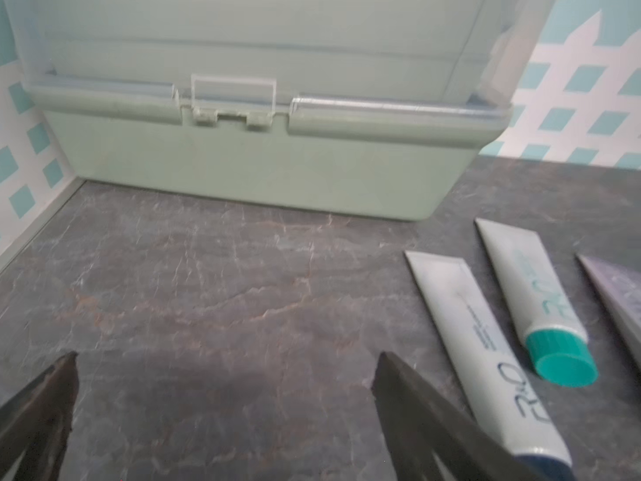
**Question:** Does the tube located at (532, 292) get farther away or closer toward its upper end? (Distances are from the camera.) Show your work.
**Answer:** Ends: upper (500, 213); lower (571, 387)
Axis, lower to upper (right, down, forward): (0.21, -0.59, 0.78)
Result: Farther away.

